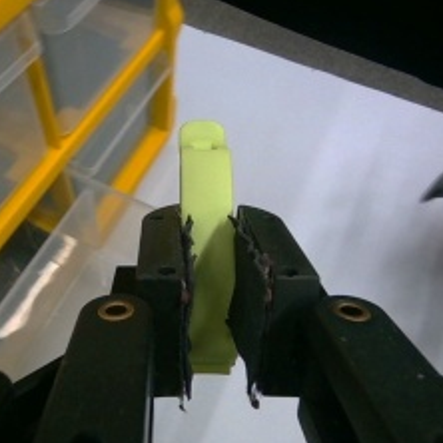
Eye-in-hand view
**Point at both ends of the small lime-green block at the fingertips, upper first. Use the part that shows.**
(x=204, y=120) and (x=213, y=374)

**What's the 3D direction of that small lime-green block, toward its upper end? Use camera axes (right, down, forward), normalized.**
x=-0.04, y=-0.99, z=0.16

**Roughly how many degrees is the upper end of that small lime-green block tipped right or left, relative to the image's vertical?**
2 degrees left

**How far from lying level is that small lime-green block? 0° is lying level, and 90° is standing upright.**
21 degrees

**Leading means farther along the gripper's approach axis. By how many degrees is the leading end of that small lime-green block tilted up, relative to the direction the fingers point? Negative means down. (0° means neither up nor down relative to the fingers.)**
64

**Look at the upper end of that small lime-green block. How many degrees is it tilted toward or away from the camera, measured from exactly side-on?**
7 degrees away

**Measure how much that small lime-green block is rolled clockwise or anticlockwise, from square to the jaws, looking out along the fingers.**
1 degree anticlockwise

